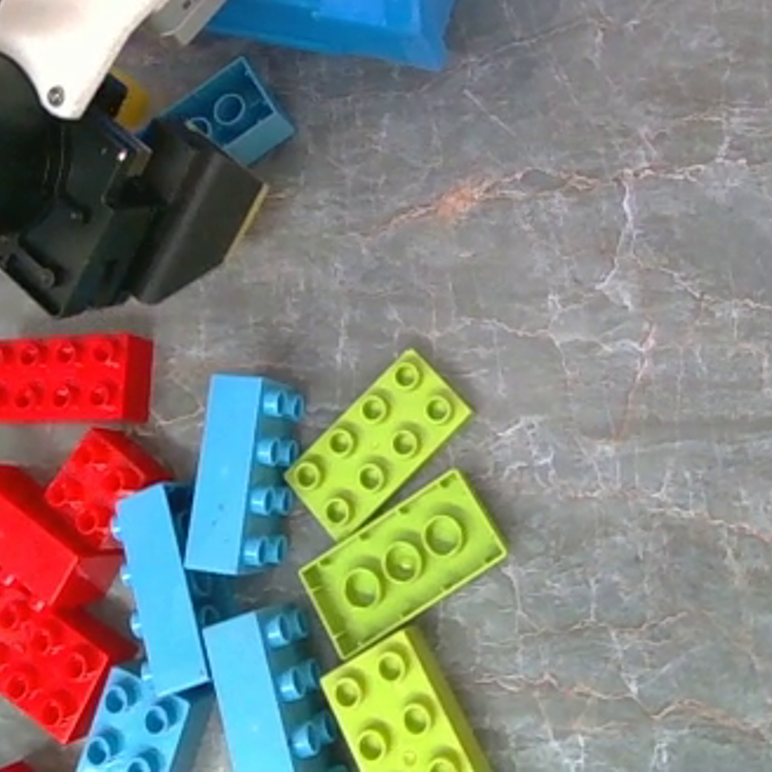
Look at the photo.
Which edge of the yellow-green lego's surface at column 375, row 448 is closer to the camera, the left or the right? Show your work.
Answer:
Normal (right, down, forward): x=-0.27, y=-0.14, z=-0.95
Result: The right edge.
